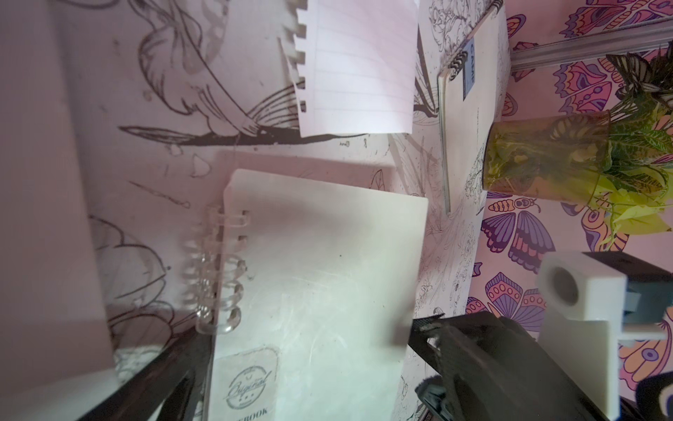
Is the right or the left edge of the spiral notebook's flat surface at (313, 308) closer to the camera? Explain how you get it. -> Normal (right, down, forward): x=0.61, y=0.15, z=-0.78
Result: Left.
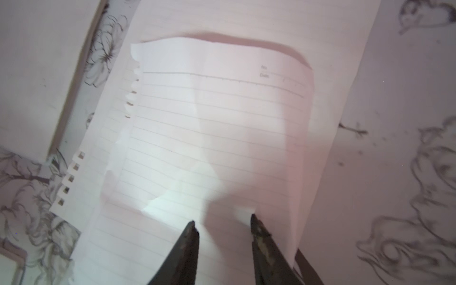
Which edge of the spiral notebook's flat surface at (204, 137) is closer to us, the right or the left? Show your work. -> Normal (right, down, forward): x=-0.18, y=-0.12, z=-0.98
Result: Right.
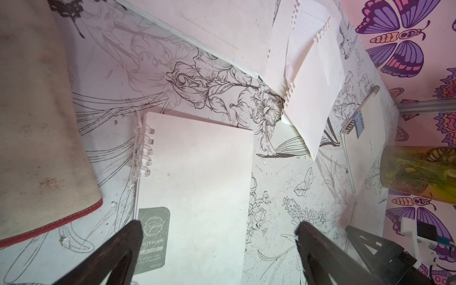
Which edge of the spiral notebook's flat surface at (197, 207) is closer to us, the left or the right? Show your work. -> Normal (right, down, forward): x=0.57, y=0.04, z=-0.82
Result: Left.
